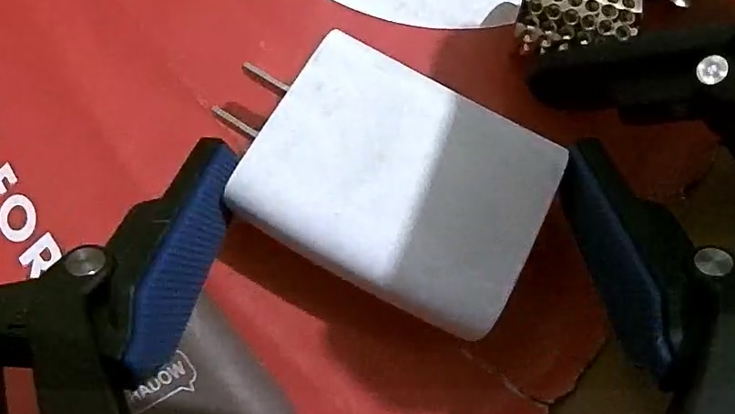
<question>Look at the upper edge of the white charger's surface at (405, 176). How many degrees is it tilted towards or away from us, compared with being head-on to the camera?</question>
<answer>16 deg away</answer>
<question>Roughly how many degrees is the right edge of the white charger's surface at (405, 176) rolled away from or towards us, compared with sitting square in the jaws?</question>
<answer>4 deg away</answer>
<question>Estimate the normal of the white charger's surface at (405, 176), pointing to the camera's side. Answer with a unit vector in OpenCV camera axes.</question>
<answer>[0.04, -0.22, -0.98]</answer>
